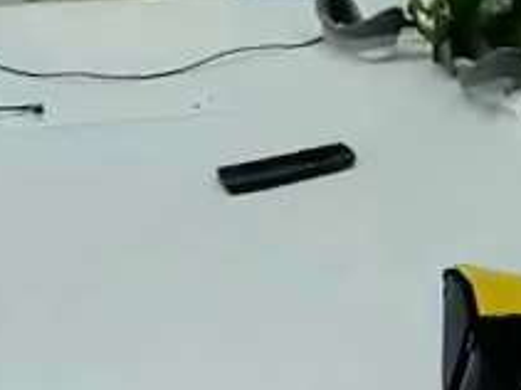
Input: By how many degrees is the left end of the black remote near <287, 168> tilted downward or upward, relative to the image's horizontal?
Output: 13 degrees down
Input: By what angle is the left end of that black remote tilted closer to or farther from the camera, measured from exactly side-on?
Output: 24 degrees closer
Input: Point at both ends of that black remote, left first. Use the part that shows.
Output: <220, 183> and <353, 152>
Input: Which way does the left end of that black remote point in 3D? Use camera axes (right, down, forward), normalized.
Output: [-0.92, 0.20, -0.34]
